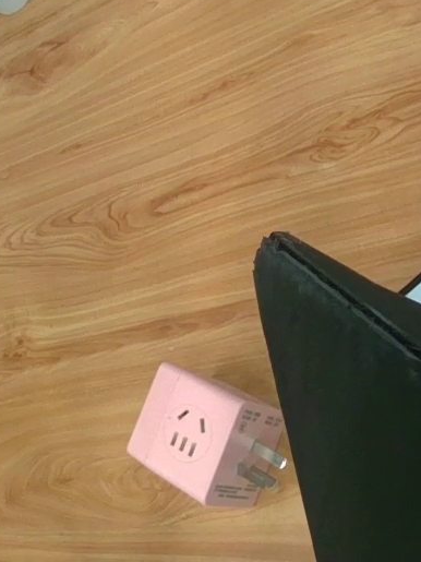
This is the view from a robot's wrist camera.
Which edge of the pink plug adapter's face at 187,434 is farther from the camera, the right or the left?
left
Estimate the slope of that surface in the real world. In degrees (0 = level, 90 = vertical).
1 degree
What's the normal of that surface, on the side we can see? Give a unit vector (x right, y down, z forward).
(-0.49, -0.24, -0.84)
